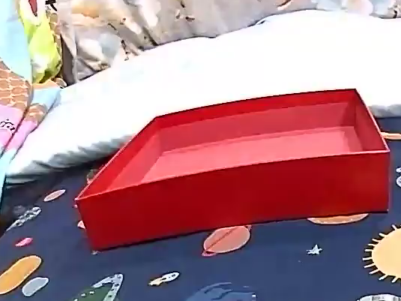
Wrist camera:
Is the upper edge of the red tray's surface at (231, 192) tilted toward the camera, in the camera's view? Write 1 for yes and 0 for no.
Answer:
1
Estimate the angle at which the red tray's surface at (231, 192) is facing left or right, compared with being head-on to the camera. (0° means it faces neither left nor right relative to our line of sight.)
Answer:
7° left
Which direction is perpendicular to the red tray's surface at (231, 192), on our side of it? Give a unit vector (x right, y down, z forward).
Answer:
(-0.17, 0.35, -0.92)
